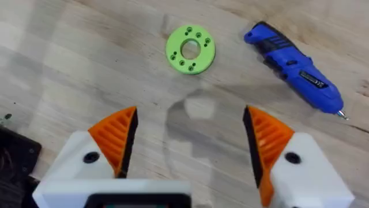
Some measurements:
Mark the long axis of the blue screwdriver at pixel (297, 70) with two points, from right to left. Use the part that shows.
(347, 120) and (252, 26)
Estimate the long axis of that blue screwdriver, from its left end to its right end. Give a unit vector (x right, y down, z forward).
[0.69, 0.72, -0.05]
